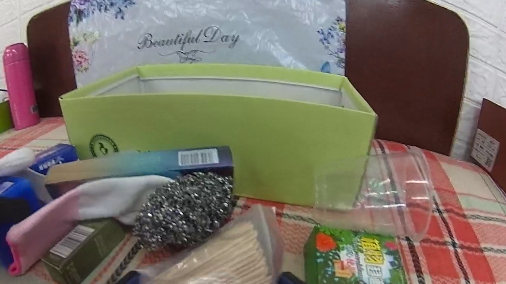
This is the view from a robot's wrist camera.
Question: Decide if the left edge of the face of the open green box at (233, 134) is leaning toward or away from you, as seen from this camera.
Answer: Away.

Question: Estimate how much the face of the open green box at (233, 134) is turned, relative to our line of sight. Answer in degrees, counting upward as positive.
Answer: -23

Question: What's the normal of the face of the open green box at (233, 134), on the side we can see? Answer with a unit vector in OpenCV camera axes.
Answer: x=-0.16, y=0.41, z=-0.90

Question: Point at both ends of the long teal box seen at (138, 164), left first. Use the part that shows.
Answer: (45, 174) and (233, 158)

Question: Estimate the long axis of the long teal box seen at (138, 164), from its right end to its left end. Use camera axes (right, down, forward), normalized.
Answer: x=-0.99, y=0.04, z=-0.16

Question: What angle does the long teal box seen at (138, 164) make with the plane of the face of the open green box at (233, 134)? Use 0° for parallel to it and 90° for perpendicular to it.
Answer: 19°.

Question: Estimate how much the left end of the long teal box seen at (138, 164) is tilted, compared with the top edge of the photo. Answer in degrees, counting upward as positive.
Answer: -5

